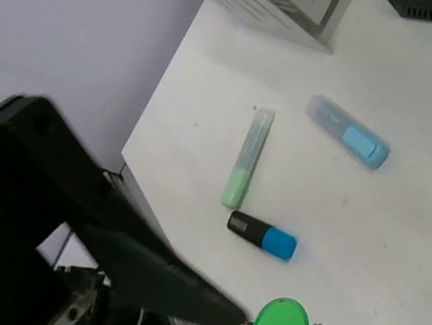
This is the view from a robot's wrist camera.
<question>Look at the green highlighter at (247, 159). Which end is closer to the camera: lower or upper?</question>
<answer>Lower.</answer>
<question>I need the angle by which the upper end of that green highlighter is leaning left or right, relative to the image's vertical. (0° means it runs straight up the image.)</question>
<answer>22 degrees right.</answer>
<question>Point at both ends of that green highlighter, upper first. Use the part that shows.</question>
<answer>(268, 108) and (228, 207)</answer>
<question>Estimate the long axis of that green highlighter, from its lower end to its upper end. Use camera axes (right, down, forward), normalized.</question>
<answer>(0.38, -0.91, 0.14)</answer>
